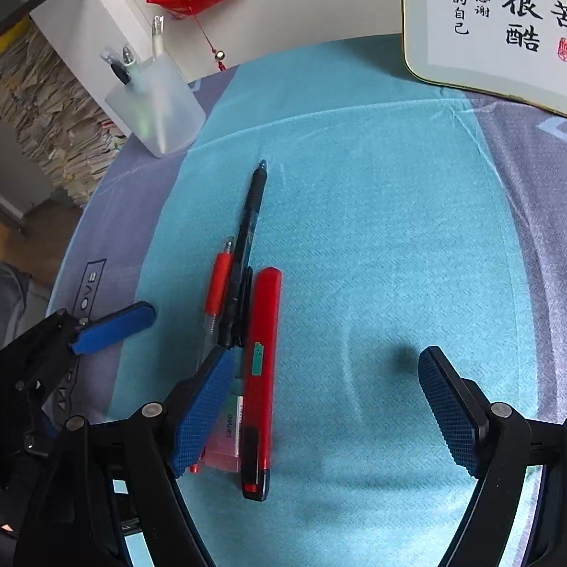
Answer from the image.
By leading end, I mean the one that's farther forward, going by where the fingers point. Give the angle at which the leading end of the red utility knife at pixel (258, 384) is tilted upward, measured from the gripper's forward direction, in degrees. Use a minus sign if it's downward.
46
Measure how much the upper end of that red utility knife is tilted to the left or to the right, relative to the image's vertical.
3 degrees right
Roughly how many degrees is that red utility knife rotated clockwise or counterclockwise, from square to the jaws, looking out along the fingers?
0 degrees
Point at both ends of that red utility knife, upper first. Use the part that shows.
(268, 267) and (255, 500)
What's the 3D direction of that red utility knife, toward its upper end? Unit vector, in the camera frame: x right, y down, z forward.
x=0.07, y=-0.90, z=0.44
